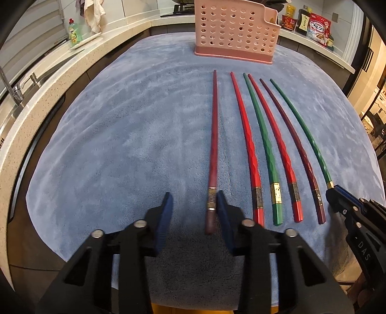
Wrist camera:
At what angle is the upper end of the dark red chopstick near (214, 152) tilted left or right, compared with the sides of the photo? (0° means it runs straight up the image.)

Right by 2°.

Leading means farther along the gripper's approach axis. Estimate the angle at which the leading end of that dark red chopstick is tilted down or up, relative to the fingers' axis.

Up by 45°.

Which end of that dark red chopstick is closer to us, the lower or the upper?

The lower end.

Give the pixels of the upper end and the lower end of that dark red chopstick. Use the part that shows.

(214, 70) and (209, 234)

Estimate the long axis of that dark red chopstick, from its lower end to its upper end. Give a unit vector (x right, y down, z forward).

x=0.10, y=-0.87, z=0.49

